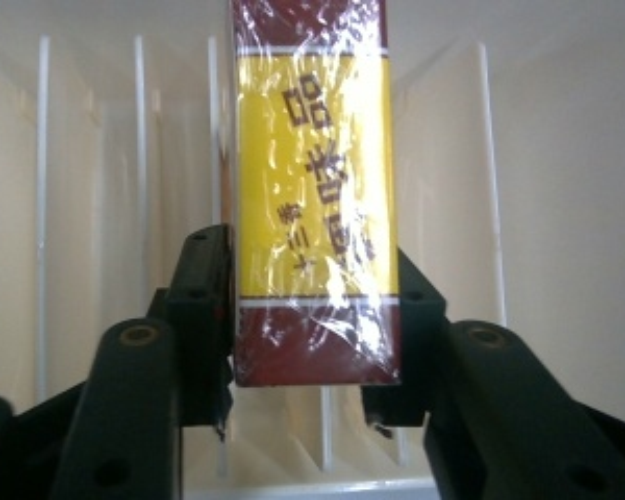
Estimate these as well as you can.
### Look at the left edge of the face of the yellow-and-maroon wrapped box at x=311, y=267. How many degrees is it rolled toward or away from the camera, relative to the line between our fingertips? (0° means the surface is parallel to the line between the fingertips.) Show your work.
Normal (right, down, forward): x=0.08, y=0.06, z=-0.99
Line between the fingertips: x=0.99, y=0.00, z=0.15
Result: 4 degrees away from the camera

